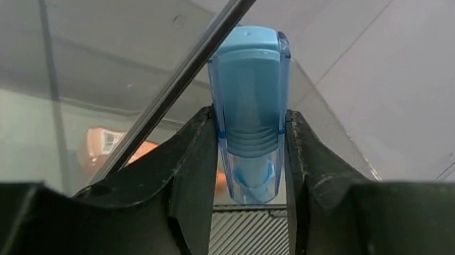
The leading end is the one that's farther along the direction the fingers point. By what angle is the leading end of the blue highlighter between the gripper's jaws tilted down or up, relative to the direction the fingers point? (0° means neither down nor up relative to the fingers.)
up by 71°
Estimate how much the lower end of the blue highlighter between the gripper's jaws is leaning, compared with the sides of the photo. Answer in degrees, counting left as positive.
-1
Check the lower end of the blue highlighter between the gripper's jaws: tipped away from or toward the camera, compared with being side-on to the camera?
away from the camera
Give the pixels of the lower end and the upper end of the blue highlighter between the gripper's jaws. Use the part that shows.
(254,204) and (250,26)
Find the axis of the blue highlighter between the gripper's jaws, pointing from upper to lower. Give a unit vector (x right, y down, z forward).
x=0.05, y=0.77, z=0.64
